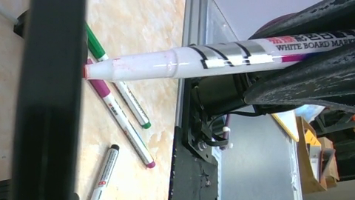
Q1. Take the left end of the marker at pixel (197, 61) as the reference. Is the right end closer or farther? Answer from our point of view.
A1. Farther

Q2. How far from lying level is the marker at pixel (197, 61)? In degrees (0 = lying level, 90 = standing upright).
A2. 39 degrees

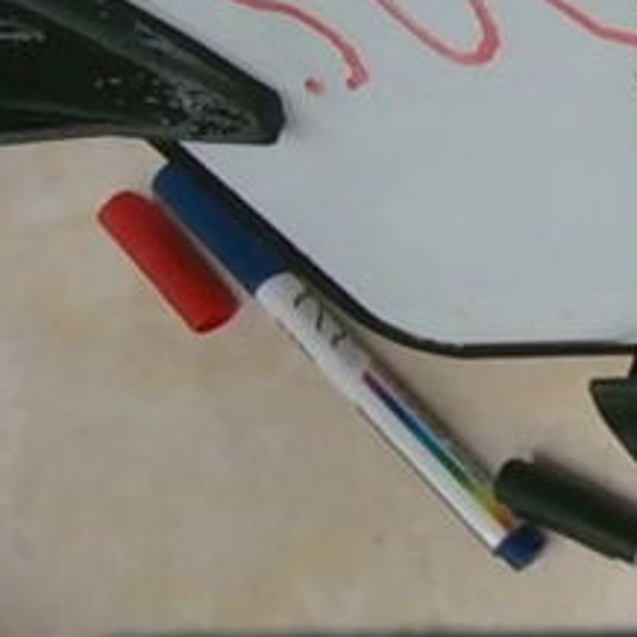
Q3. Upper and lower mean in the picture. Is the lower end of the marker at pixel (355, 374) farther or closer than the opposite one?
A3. Closer

